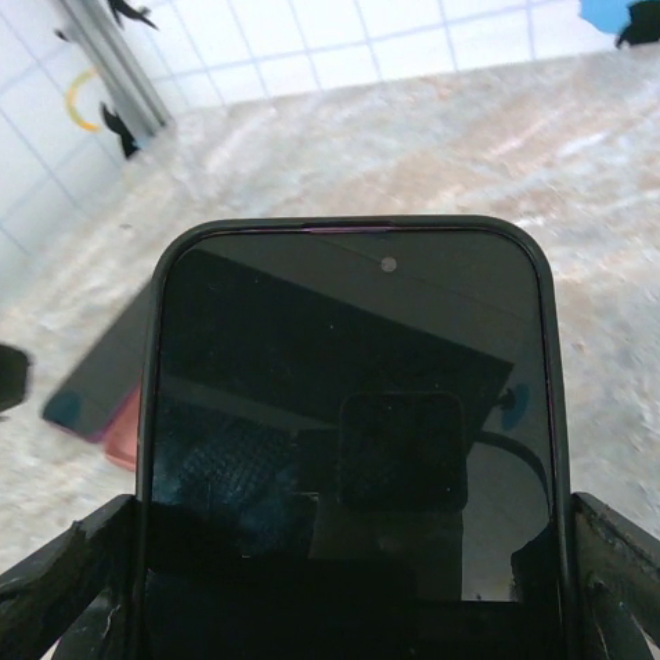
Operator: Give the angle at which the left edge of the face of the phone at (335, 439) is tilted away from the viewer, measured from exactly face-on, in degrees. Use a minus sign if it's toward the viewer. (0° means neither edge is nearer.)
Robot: 6
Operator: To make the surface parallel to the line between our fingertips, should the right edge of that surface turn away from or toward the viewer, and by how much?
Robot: turn it away from the viewer by 4 degrees
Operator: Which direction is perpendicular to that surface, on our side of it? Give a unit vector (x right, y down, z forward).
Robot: (-0.11, -0.21, -0.97)
